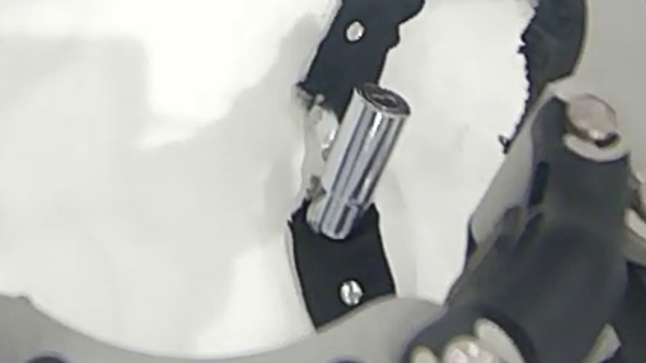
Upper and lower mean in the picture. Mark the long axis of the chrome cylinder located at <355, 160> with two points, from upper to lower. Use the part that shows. <384, 88> and <325, 236>
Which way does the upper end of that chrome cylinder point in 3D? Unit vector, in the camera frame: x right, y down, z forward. x=0.35, y=-0.82, z=-0.45
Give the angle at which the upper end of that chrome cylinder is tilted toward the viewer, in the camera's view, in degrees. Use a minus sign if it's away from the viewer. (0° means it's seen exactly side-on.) 25
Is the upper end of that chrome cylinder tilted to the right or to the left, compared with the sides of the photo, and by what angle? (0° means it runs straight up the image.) To the right by 22°.
